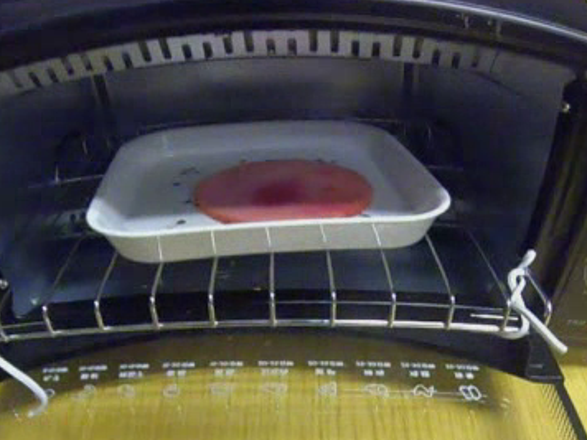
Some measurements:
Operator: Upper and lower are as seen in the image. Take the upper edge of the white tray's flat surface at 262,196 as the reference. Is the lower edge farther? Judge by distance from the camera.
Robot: No
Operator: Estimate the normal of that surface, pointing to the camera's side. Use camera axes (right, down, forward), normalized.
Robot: (0.01, -0.85, -0.53)
